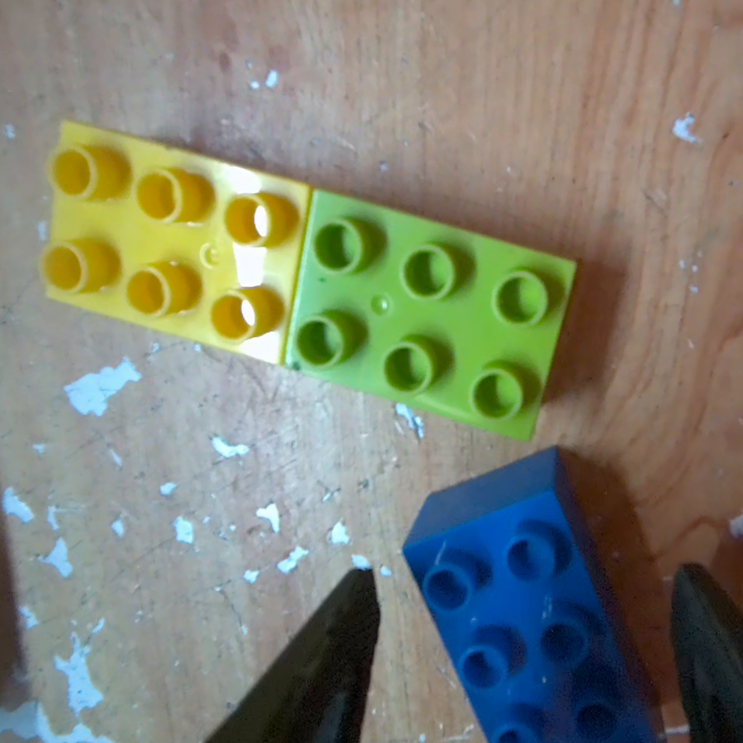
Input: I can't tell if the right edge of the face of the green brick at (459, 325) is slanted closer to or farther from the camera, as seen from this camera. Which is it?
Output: closer to the camera
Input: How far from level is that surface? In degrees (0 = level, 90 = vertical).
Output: 1°
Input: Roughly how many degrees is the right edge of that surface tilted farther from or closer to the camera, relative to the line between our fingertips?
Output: 5° closer to the camera
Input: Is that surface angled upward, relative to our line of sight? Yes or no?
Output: no
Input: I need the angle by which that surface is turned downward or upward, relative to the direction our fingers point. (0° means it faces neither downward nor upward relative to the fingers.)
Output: 19° upward
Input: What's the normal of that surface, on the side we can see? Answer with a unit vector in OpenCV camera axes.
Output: x=-0.38, y=0.22, z=-0.90
